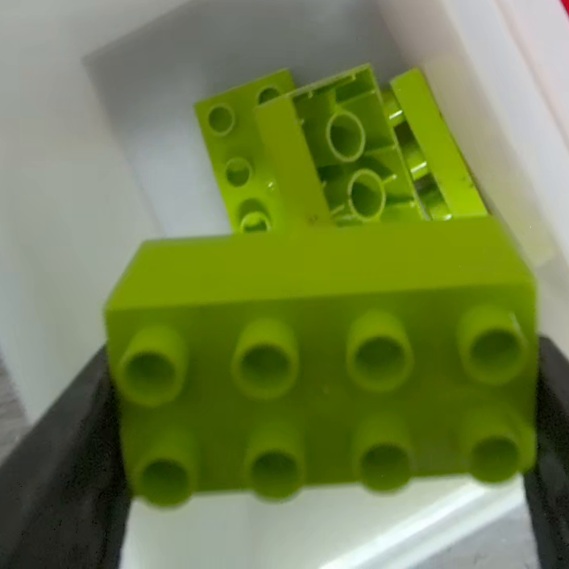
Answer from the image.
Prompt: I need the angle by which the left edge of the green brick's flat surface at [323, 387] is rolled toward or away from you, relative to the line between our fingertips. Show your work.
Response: Normal (right, down, forward): x=-0.05, y=0.48, z=-0.87
Line between the fingertips: x=1.00, y=0.00, z=-0.06
Result: 0°

